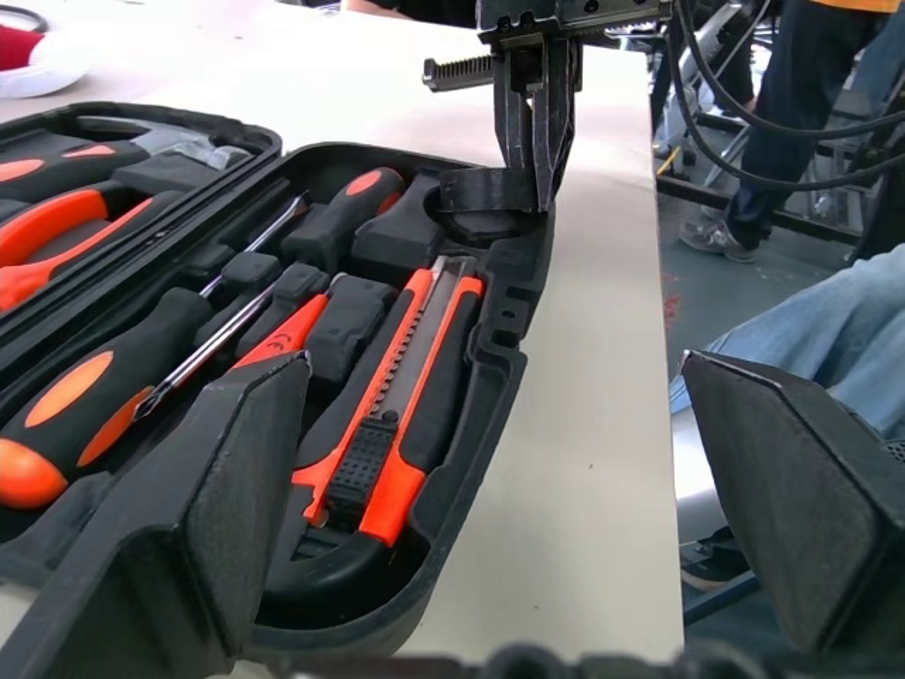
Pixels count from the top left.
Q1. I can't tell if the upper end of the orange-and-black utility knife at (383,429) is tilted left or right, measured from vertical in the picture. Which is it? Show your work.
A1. Ends: upper (462,253); lower (294,626)
Result: Right.

